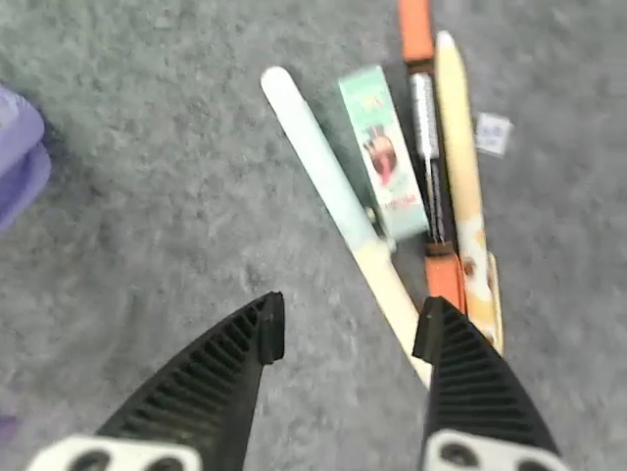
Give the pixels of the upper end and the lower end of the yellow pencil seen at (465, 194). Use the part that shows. (443, 31) and (487, 352)
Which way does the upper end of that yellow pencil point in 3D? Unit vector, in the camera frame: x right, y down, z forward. [-0.20, -0.96, -0.20]
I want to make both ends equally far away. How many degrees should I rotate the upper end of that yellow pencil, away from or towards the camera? turn it 11 degrees away from the camera
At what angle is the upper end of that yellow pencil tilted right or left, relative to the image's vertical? 8 degrees left
